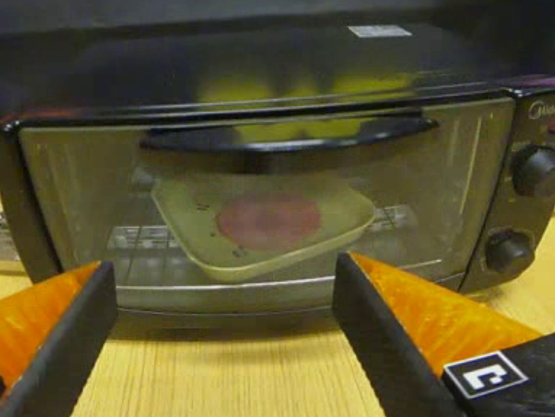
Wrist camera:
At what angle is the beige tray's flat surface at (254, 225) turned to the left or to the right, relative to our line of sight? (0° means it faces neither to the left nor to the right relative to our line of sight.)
right by 6 degrees

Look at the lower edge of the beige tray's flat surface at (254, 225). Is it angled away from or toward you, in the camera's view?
away

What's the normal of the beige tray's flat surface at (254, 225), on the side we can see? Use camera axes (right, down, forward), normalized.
x=0.12, y=0.58, z=-0.80

